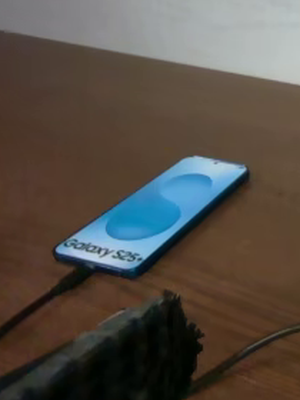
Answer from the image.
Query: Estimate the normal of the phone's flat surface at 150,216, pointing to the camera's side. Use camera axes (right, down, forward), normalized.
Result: (-0.21, -0.83, -0.52)
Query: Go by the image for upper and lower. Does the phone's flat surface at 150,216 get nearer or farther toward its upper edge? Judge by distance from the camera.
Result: Farther.
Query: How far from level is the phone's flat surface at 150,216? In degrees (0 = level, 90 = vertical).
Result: 1 degree.
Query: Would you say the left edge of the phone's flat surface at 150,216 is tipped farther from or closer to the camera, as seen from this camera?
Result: Farther from the camera.
